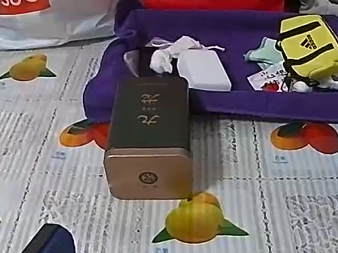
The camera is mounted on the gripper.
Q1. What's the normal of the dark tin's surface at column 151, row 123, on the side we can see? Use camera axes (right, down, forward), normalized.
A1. (-0.04, -0.72, -0.69)

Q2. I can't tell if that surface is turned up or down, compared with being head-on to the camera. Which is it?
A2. up

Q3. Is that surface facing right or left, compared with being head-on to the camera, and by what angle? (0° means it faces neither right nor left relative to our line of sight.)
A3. left by 6°

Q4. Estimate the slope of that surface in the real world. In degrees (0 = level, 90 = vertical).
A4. 1°

